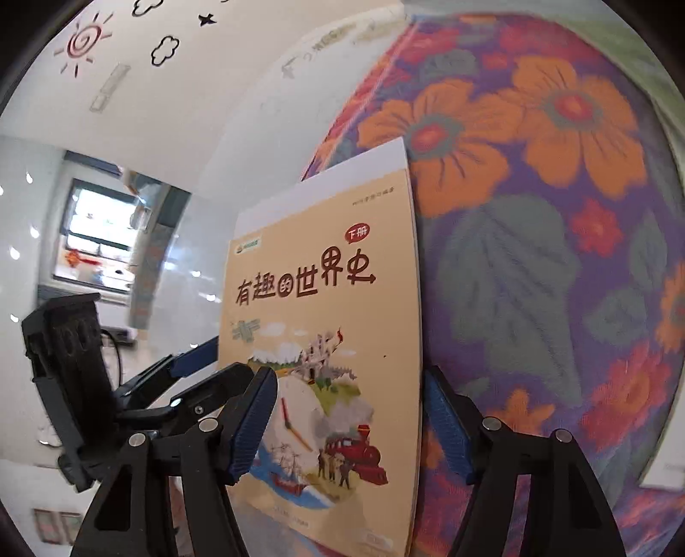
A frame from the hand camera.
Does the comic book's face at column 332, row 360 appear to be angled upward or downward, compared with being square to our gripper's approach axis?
up
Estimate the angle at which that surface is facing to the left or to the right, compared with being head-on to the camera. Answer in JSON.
{"direction": "left", "degrees": 36}
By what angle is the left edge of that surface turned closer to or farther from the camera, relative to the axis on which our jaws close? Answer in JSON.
{"direction": "farther", "degrees": 33}
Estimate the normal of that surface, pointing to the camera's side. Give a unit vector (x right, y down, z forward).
x=-0.55, y=-0.25, z=-0.79
